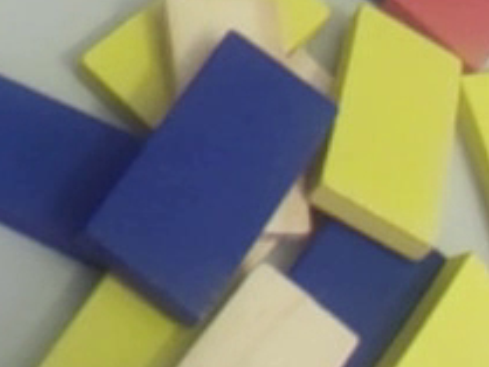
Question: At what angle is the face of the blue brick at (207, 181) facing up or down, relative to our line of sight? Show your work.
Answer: Normal (right, down, forward): [0.29, -0.33, -0.90]
Result: 20° up

